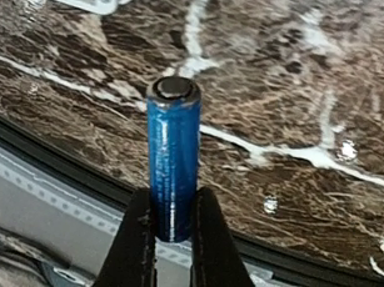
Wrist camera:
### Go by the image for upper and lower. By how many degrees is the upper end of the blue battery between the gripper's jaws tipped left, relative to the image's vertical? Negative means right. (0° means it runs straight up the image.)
0

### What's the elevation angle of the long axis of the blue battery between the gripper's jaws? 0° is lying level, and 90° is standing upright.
21 degrees

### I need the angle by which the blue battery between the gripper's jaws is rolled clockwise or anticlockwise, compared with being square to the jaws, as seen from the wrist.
0 degrees

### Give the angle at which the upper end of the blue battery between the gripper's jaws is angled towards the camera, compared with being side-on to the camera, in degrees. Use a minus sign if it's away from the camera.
41

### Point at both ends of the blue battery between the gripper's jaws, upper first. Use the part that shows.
[173, 76] and [173, 241]

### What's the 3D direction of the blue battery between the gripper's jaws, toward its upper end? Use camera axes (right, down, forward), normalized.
x=0.02, y=-0.79, z=-0.61

